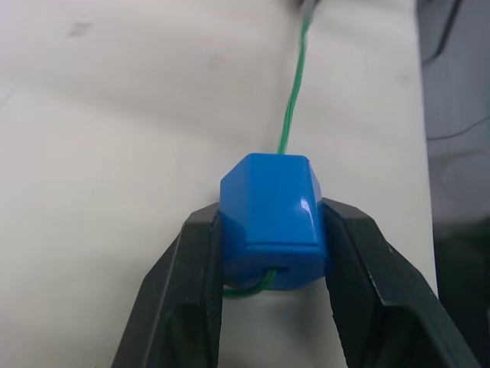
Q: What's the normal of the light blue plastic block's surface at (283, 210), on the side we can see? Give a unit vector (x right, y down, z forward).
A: [0.05, -0.62, -0.78]
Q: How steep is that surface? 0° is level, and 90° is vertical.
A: 12 deg
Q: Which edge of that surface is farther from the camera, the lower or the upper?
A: upper
